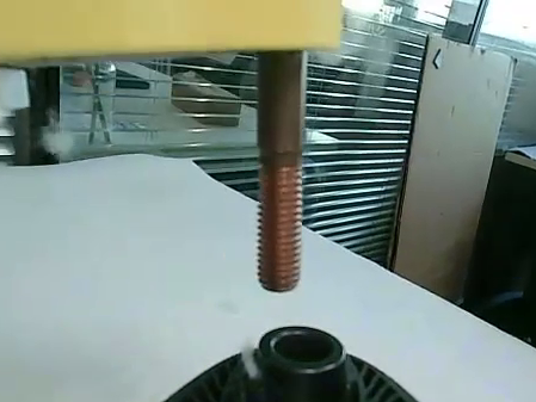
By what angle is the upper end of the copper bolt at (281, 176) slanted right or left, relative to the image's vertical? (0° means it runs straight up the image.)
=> 0°
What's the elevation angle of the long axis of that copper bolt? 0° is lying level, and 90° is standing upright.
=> 76°
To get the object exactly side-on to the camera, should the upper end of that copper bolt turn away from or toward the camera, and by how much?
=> Turn it away from the camera by 5°
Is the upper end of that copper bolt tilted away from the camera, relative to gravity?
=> Yes
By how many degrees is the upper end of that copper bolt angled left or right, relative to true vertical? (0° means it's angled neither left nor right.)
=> Left by 9°
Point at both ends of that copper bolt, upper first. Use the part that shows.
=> (280, 51) and (281, 290)
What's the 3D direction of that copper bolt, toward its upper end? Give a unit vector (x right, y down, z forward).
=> (0.00, -0.99, -0.12)
